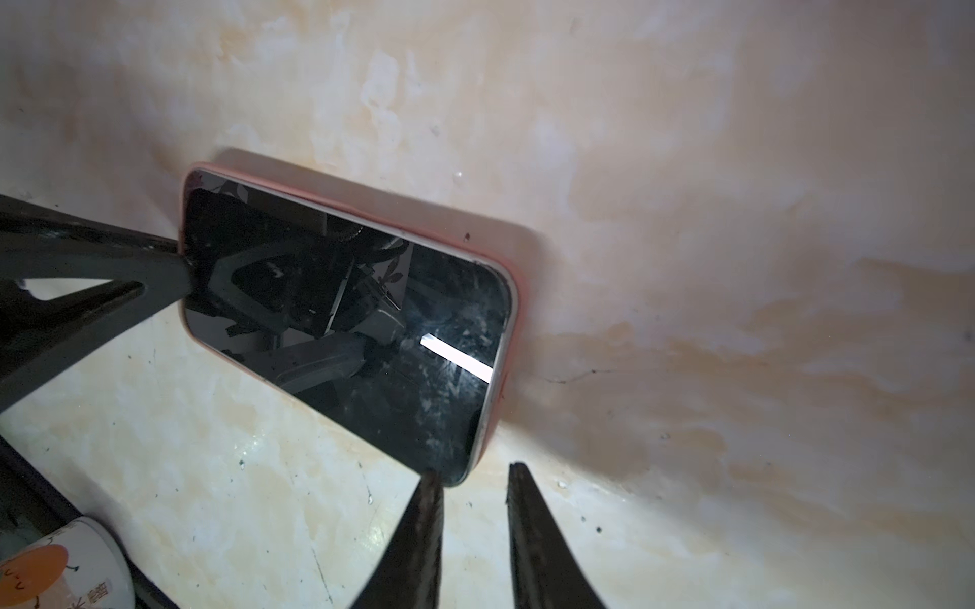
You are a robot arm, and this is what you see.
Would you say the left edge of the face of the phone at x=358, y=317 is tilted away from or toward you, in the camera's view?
away from me
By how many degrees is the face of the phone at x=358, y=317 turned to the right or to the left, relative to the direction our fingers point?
to the left by 22 degrees
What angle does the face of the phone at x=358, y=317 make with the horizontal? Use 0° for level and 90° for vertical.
1 degree
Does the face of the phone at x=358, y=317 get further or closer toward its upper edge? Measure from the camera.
closer
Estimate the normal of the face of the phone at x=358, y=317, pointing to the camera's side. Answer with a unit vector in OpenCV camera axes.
(-0.31, 0.18, -0.93)
